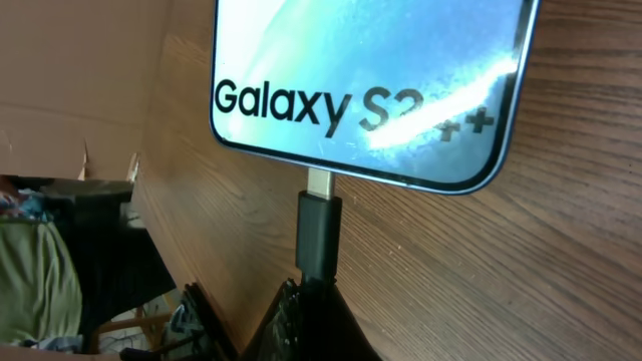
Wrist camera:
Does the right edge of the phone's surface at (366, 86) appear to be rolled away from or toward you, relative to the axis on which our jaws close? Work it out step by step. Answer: Normal (right, down, forward): [-0.51, 0.13, -0.85]
Line between the fingertips: [1.00, 0.01, 0.00]
Result: Toward
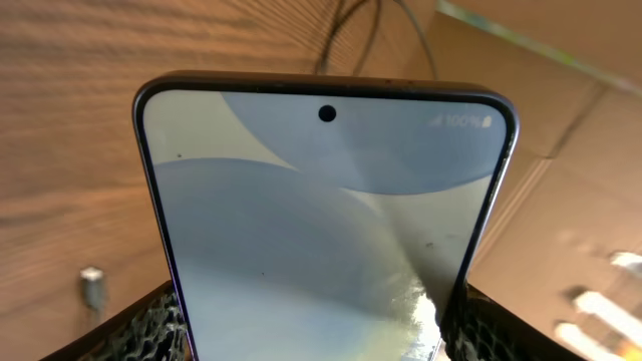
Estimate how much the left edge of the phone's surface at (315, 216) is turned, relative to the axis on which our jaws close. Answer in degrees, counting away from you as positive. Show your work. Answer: Normal (right, down, forward): [-0.01, 0.45, -0.89]
Line between the fingertips: [1.00, 0.01, 0.00]
Result: 0
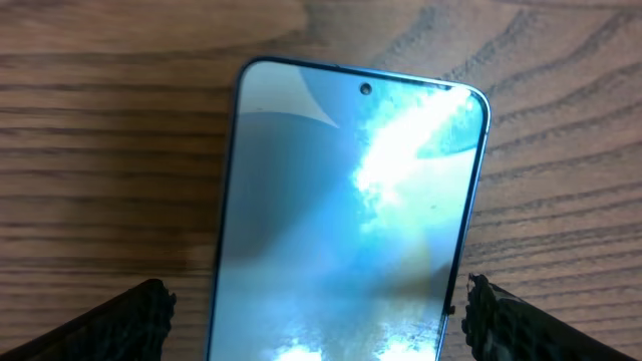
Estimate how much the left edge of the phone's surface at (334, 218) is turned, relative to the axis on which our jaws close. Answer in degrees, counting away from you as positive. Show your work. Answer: Normal (right, down, forward): [0.02, 0.14, -0.99]
Line between the fingertips: [1.00, 0.01, 0.00]
Result: -1
